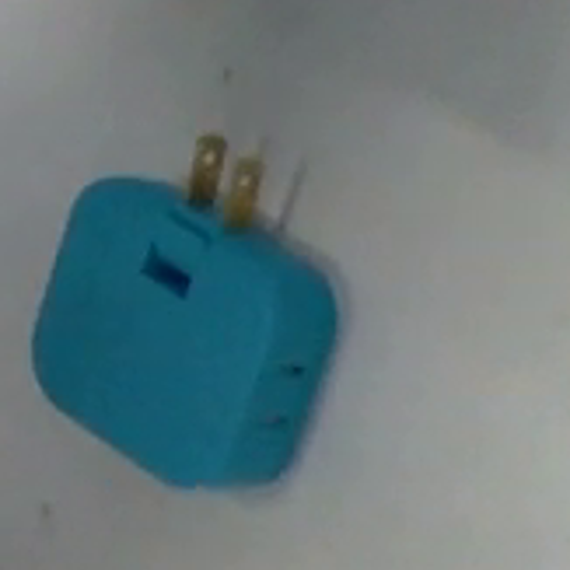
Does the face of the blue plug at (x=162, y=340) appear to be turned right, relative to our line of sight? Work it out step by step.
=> Normal (right, down, forward): x=-0.75, y=-0.09, z=-0.66
Result: no
